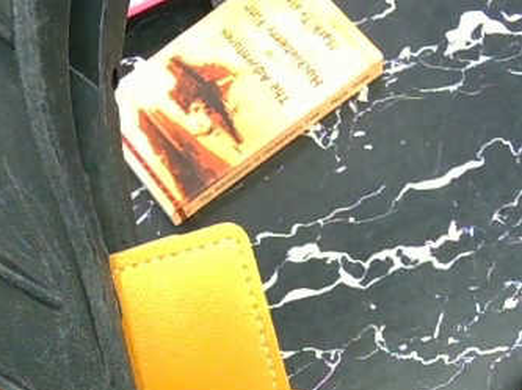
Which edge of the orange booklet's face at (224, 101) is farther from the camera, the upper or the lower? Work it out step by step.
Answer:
Normal (right, down, forward): (-0.10, -0.44, -0.89)
Result: upper
